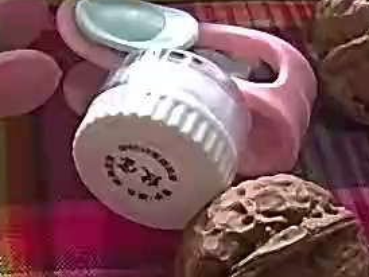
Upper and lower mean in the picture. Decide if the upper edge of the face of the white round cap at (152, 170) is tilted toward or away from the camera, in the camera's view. Toward
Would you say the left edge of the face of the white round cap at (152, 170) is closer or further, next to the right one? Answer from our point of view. Further
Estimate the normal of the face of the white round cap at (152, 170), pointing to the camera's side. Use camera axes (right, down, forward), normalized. [-0.28, 0.62, -0.73]
